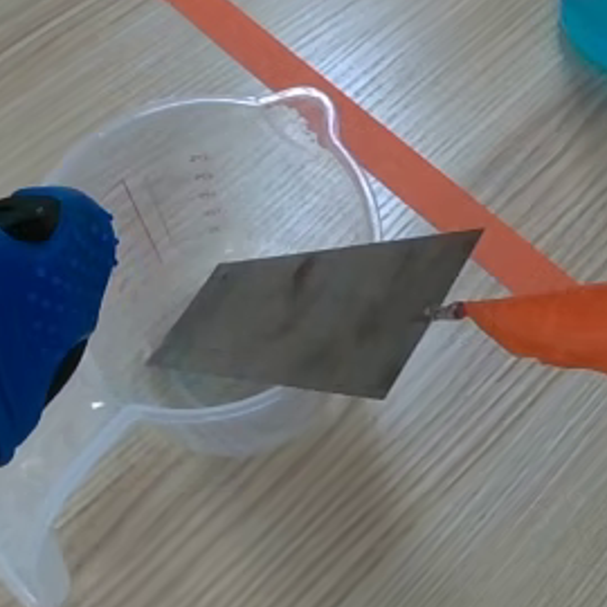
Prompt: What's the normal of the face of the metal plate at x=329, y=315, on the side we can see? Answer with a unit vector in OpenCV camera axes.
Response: [-0.72, -0.59, -0.37]

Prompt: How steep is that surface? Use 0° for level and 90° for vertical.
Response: 51°

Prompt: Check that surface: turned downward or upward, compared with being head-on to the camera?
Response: Up

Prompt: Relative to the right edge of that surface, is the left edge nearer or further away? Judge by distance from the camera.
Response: Further away

